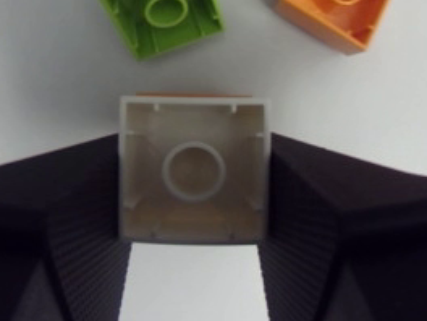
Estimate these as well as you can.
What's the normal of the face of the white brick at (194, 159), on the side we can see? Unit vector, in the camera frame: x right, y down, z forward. (0.05, 0.09, -0.99)
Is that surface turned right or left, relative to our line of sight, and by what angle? 0°.
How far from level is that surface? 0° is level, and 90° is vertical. 7°.
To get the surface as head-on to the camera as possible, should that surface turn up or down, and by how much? Turn it up by 5°.
